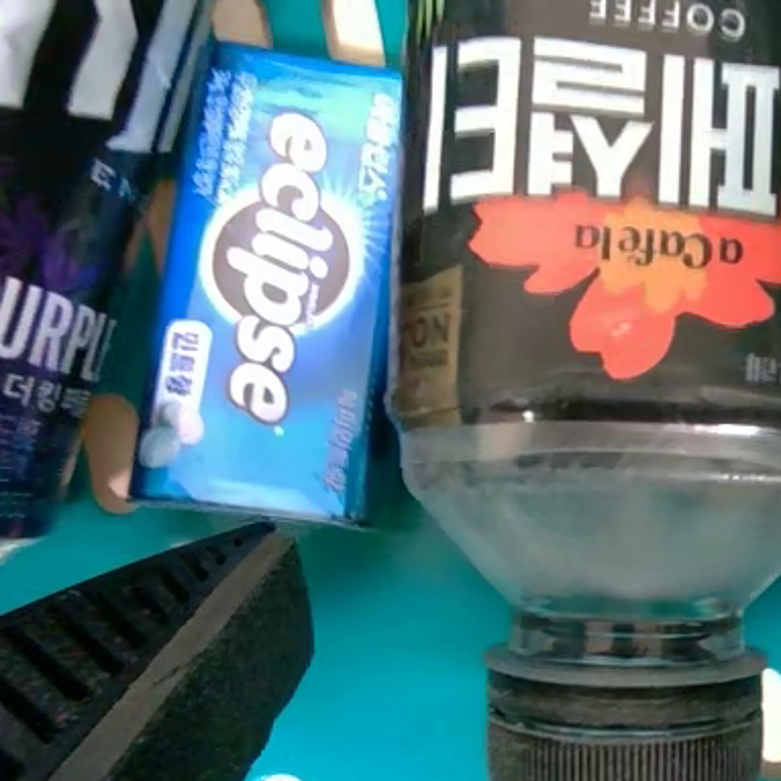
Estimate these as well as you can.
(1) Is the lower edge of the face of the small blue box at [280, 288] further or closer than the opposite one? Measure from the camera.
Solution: Closer
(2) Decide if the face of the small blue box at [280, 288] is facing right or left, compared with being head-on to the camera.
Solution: Left
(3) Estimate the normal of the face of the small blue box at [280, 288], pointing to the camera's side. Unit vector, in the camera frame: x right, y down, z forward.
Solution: [-0.14, -0.16, -0.98]
